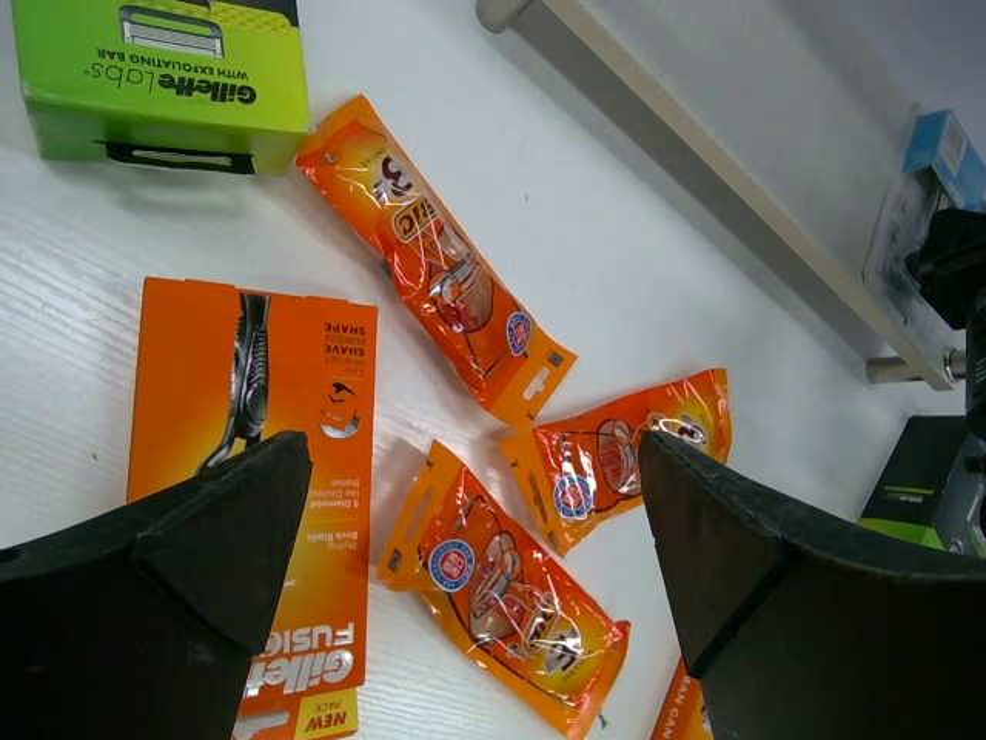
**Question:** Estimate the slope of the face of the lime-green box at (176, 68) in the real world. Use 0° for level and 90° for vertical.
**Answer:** 1 deg

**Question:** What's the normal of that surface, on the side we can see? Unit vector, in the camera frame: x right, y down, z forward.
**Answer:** [0.51, -0.07, -0.86]

